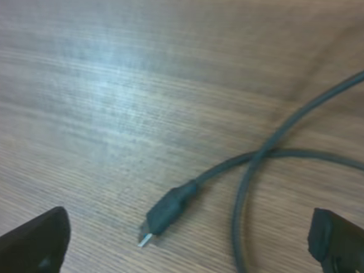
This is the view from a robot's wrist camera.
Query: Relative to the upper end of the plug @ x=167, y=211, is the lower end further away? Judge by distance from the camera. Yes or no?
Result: Yes.
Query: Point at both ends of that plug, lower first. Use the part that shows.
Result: x=136, y=244 and x=194, y=180
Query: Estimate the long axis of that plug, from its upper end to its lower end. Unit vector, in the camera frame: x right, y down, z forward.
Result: [-0.64, 0.74, 0.20]
